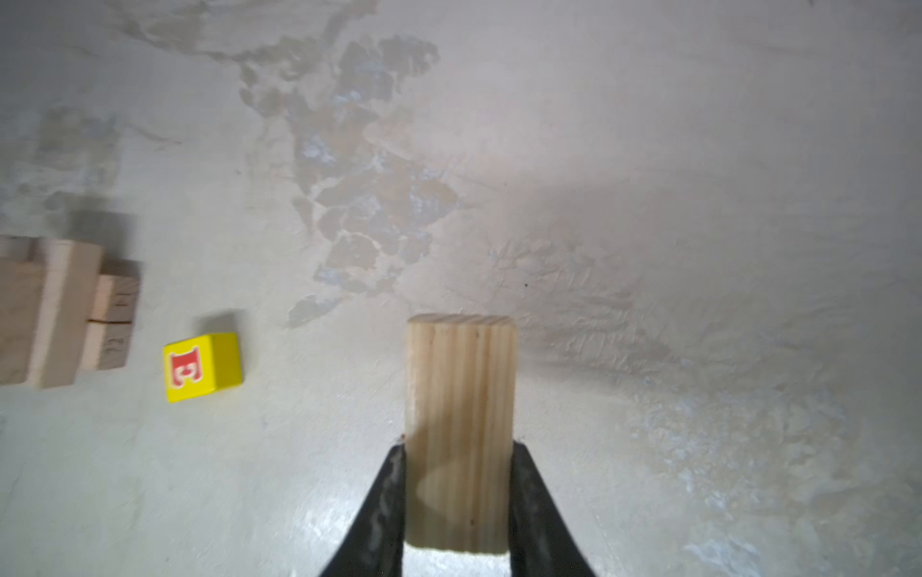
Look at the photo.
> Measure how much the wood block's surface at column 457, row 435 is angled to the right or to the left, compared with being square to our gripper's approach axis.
4 deg left
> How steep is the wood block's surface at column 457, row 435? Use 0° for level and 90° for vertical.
10 deg
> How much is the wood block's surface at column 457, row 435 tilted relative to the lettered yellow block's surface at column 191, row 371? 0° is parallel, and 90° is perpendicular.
10 deg
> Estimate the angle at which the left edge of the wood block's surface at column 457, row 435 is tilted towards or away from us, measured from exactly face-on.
3 deg away
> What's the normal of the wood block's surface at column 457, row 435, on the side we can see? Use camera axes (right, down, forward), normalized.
x=-0.04, y=0.06, z=-1.00
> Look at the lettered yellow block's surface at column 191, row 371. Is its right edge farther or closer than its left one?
Closer
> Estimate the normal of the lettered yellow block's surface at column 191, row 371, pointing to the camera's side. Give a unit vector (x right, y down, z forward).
x=-0.12, y=-0.10, z=-0.99
